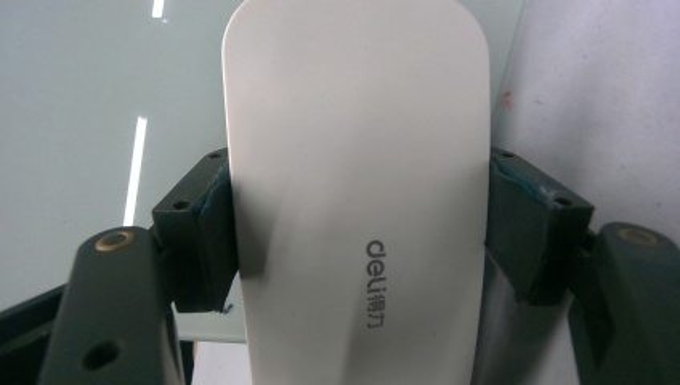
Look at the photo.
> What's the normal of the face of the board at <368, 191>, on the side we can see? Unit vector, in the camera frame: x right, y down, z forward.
x=0.06, y=0.18, z=-0.98
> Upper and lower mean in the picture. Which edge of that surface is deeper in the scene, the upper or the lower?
the lower edge
